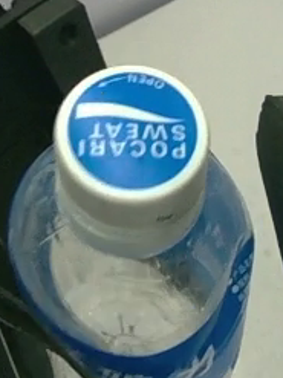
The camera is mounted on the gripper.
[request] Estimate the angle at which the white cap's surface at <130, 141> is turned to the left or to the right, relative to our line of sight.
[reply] 1 degree to the right
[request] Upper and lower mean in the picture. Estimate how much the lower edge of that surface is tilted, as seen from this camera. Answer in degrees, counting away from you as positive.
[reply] -23
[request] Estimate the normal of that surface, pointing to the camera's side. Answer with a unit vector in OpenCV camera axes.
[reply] [0.03, -0.33, -0.94]
